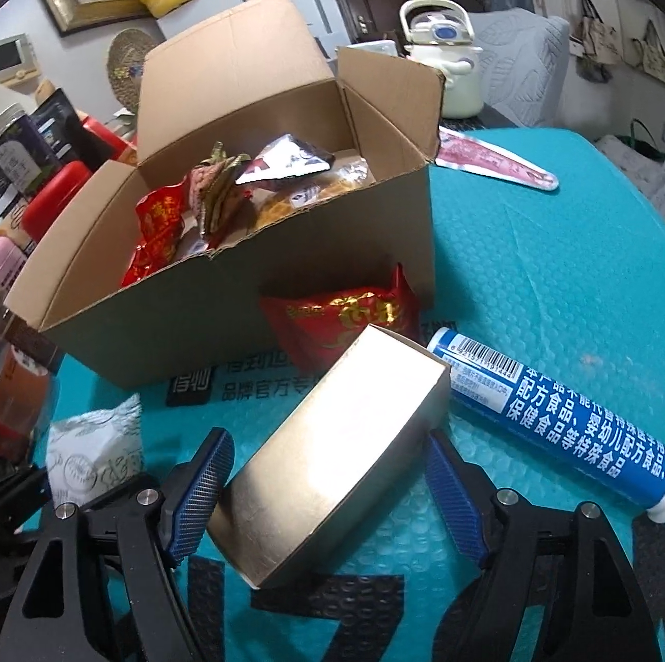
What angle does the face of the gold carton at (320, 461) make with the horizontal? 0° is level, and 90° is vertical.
1°.
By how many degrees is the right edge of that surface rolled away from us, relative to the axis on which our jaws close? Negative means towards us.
-17
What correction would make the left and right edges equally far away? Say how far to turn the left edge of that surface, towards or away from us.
Turn it towards us by 18°.
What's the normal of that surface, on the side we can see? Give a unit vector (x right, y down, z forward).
x=-0.28, y=-0.54, z=-0.79
